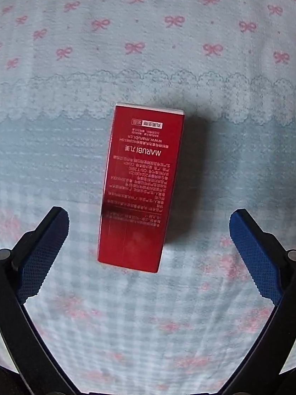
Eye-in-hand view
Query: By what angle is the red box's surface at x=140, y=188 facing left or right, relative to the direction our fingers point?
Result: 6° left
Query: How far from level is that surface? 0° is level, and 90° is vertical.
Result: 1°
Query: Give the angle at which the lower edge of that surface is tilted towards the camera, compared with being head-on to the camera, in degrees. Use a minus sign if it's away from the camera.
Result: -11
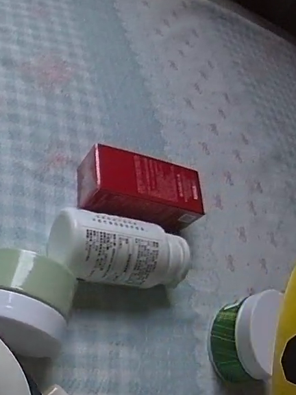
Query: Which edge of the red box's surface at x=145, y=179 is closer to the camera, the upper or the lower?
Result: the lower edge
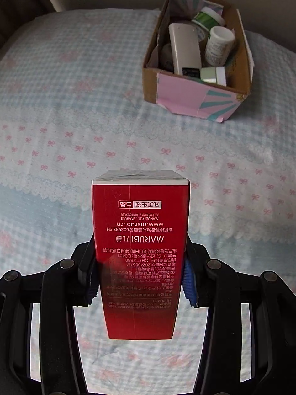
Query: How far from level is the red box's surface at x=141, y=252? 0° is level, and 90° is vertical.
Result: 18°
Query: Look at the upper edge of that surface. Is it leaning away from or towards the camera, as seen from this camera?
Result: towards the camera
